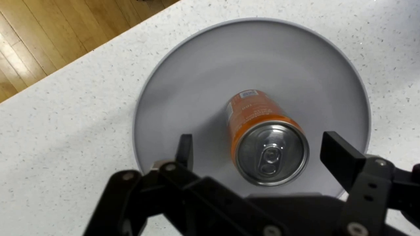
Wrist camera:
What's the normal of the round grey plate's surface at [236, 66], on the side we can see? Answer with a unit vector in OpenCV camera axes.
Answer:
(0.01, 0.31, -0.95)
